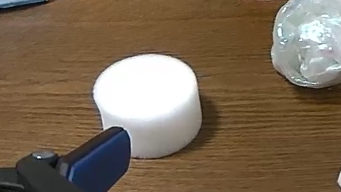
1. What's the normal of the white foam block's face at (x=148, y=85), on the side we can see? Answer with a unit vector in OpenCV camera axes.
(-0.13, -0.73, -0.67)
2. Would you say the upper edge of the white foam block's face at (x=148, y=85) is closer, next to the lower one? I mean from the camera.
no
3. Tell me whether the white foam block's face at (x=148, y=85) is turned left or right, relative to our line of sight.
left
